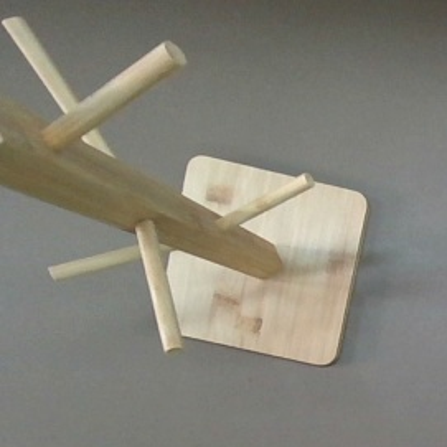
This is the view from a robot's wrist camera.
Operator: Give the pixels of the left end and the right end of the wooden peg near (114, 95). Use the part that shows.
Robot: (46, 144) and (179, 49)
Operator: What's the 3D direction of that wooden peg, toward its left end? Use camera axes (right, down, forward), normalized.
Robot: x=-0.68, y=0.44, z=0.59
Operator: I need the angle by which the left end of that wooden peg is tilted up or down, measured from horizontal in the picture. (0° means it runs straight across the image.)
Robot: Down by 35 degrees
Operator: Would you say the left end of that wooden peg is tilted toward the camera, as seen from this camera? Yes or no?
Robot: No
